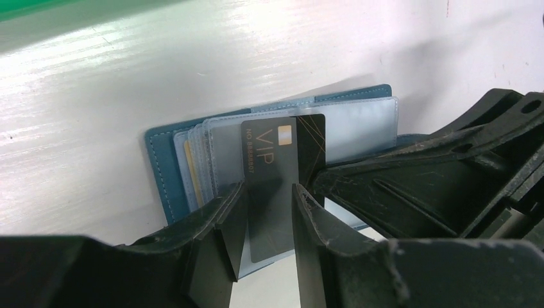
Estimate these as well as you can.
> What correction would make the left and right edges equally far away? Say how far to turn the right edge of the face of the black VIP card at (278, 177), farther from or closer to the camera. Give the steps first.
Normal (right, down, forward): [0.38, 0.21, -0.90]
Result: turn it closer to the camera by 25°
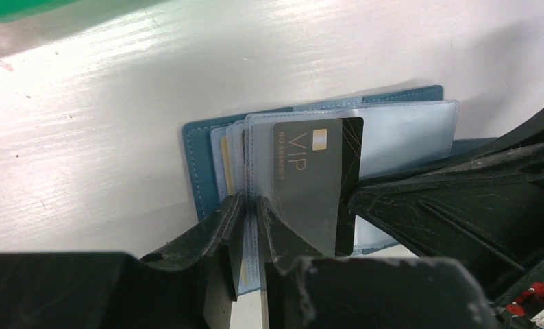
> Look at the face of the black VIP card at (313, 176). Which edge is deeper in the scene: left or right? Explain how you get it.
Normal (right, down, forward): [0.31, 0.27, -0.91]
Result: right
